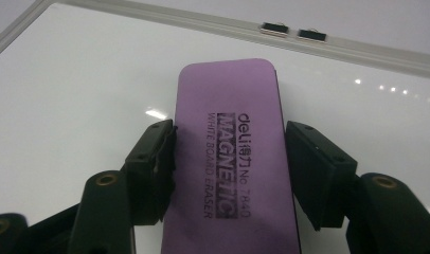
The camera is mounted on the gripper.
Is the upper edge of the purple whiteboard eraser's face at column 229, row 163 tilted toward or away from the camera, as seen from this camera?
away from the camera
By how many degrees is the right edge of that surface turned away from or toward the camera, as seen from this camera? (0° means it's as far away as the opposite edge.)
toward the camera by 3°
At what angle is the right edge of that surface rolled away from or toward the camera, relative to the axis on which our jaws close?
toward the camera by 9°
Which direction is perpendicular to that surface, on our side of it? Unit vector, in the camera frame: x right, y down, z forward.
x=-0.11, y=-0.40, z=-0.91
